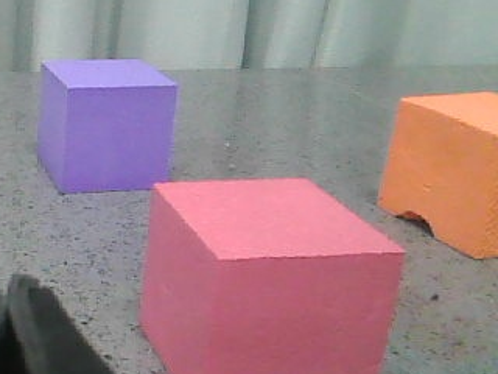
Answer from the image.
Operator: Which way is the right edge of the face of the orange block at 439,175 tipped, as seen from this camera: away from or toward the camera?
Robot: Toward the camera.
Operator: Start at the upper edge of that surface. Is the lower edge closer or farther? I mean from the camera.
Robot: Farther.
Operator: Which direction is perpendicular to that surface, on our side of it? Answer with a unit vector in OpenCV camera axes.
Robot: (-0.84, 0.12, -0.53)
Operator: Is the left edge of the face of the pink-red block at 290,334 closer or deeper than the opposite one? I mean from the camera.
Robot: Closer.
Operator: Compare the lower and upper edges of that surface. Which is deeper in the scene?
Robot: The lower edge.
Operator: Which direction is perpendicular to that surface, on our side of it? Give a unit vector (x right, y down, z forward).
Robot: (0.40, 0.39, -0.83)
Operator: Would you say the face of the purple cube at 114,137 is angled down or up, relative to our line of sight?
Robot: Down.
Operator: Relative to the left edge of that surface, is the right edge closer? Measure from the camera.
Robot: No.
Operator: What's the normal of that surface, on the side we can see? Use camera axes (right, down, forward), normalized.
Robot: (0.44, 0.39, -0.81)
